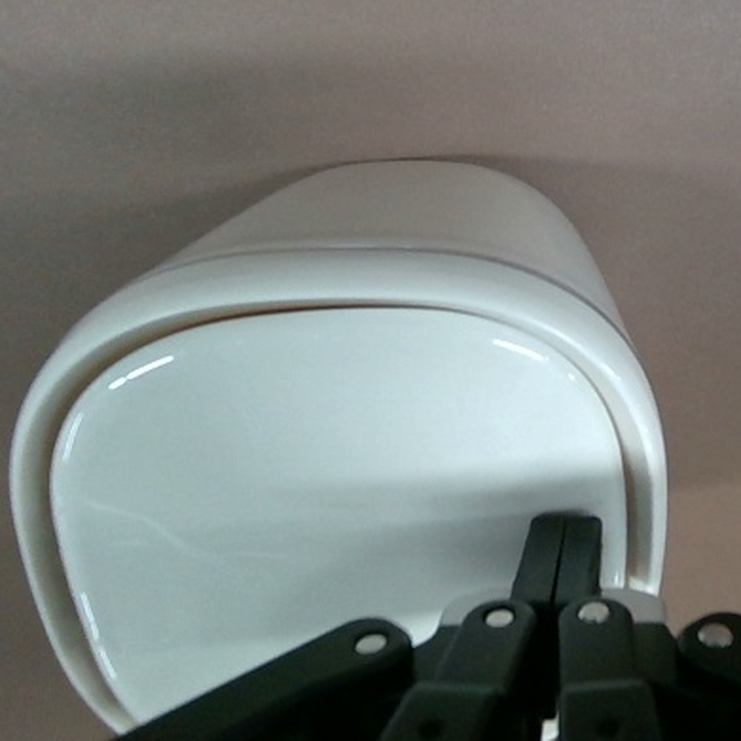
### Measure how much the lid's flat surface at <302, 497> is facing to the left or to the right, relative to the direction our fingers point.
right by 5°

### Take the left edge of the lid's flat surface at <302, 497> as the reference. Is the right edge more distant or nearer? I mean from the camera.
nearer

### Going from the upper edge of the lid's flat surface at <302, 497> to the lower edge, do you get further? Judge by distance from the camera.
yes

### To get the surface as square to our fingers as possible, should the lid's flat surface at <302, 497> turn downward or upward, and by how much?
turn it up by 13°

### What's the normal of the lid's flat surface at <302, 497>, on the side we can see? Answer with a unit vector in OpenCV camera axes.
x=-0.21, y=0.44, z=-0.88

